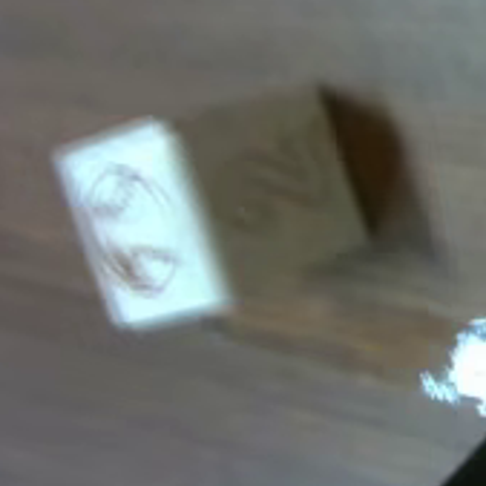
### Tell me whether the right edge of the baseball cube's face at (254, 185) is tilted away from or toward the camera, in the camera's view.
away

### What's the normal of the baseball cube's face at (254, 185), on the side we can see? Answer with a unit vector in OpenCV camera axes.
x=0.52, y=-0.15, z=-0.84

